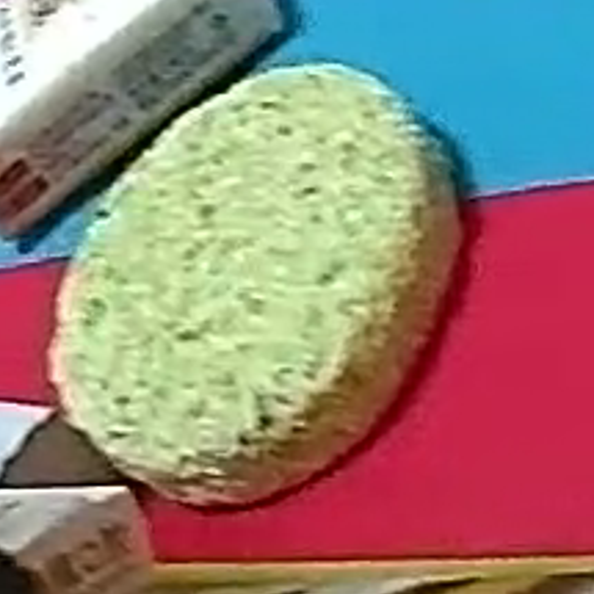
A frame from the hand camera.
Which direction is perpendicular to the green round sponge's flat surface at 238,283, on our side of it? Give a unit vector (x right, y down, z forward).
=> [-0.55, -0.51, -0.66]
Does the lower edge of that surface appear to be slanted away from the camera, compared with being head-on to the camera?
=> nope
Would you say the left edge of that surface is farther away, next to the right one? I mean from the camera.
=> yep
